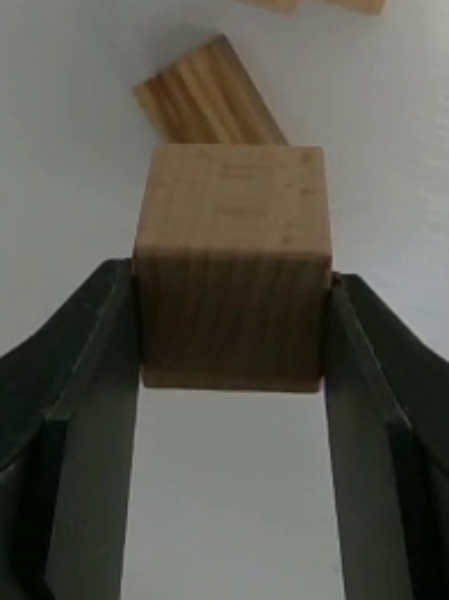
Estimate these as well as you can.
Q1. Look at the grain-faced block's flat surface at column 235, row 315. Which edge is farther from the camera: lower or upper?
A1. lower

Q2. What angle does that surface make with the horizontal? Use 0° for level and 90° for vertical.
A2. 16 degrees

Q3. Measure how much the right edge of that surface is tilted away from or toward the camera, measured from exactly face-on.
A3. 3 degrees toward

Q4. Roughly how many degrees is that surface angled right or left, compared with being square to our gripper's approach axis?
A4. 3 degrees left

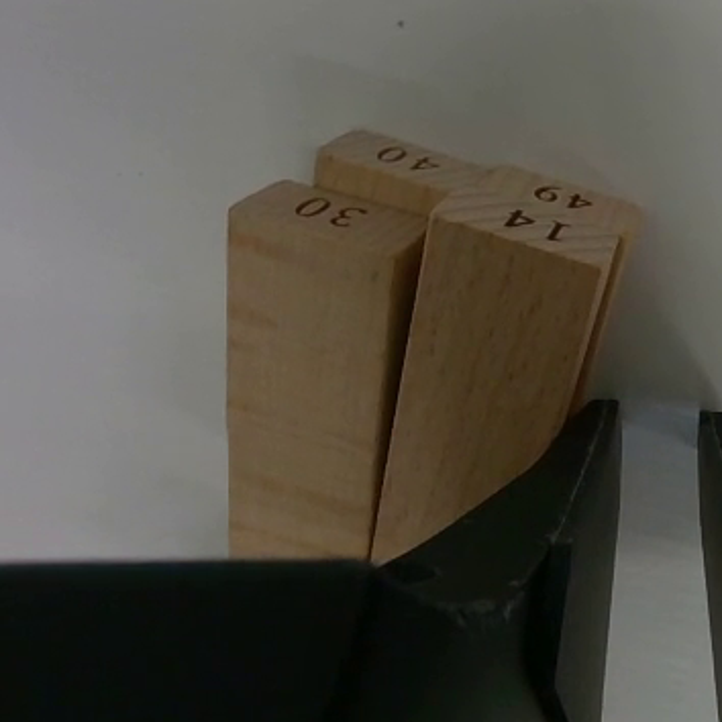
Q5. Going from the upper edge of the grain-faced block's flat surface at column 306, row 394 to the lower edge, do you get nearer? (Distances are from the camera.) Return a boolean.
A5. false

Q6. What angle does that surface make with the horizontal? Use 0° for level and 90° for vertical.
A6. 4 degrees

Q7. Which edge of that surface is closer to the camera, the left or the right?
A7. right

